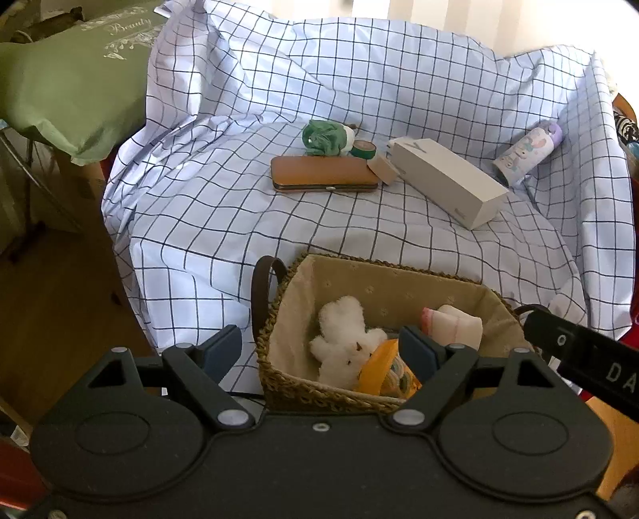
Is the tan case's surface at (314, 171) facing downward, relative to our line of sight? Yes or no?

No

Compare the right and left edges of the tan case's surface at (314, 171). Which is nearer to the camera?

Left

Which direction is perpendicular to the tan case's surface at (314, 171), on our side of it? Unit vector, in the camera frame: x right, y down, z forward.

(0.09, -0.64, -0.77)

